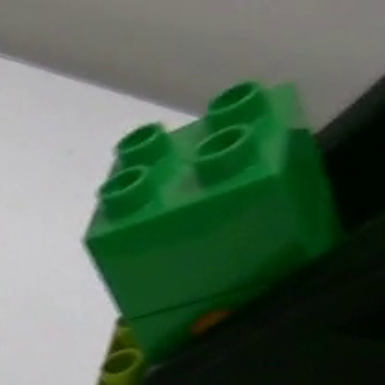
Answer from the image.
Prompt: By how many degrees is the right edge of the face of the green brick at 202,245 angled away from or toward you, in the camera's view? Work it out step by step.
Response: Normal (right, down, forward): (-0.07, 0.48, -0.87)
Result: toward by 5°

